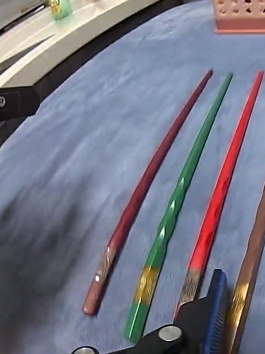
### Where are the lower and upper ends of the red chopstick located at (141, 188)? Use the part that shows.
(87, 314) and (212, 69)

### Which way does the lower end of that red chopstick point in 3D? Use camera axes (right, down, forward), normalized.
x=-0.42, y=0.74, z=-0.52

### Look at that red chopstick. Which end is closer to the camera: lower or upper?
lower

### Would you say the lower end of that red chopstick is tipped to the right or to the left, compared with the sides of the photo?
left

